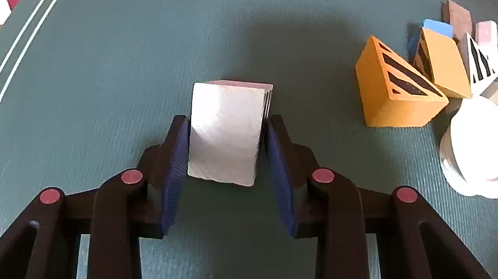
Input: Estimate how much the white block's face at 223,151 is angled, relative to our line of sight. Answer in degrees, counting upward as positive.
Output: -29
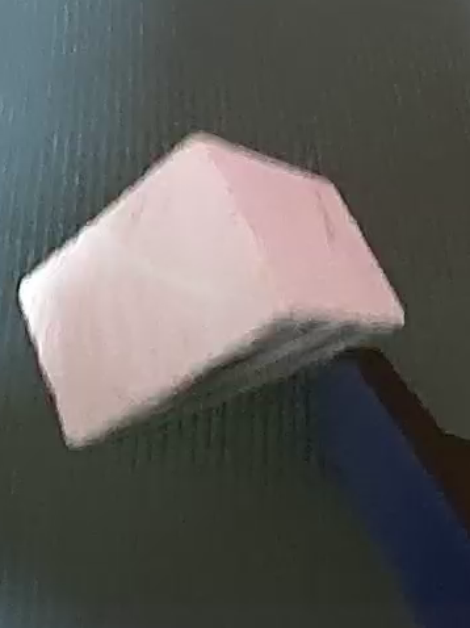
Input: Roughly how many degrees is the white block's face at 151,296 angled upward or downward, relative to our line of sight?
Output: Up by 5 degrees
